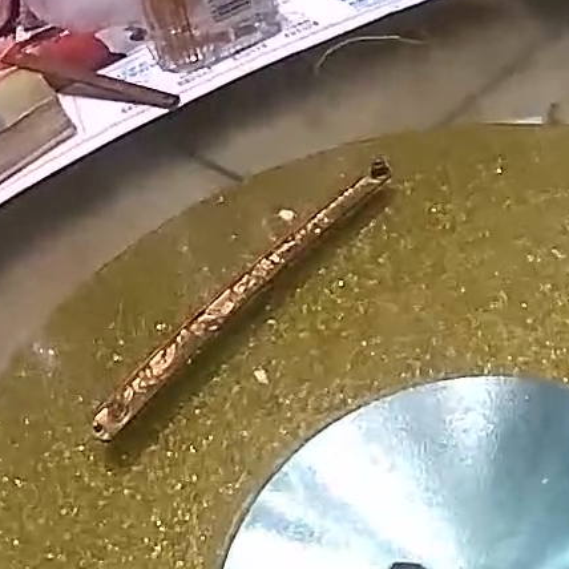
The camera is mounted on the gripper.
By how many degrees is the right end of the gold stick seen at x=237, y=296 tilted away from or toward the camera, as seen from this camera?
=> 19 degrees away
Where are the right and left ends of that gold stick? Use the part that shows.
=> x=389, y=168 and x=96, y=435
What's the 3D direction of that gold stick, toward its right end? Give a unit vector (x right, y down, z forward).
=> x=0.71, y=-0.60, z=0.35
